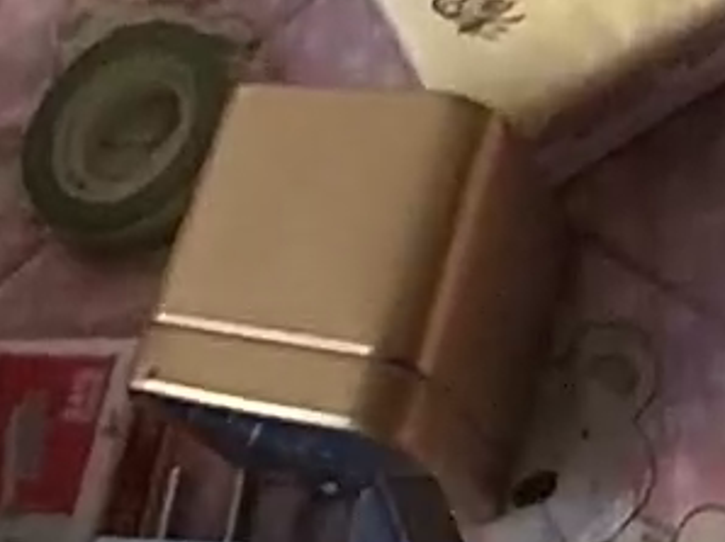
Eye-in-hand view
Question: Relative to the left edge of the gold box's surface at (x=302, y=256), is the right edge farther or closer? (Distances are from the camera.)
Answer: closer

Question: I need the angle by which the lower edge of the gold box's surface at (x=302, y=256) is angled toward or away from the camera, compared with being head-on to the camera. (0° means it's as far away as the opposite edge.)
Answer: toward by 29°

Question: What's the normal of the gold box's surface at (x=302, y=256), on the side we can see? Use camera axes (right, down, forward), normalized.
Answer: x=-0.41, y=-0.43, z=-0.81

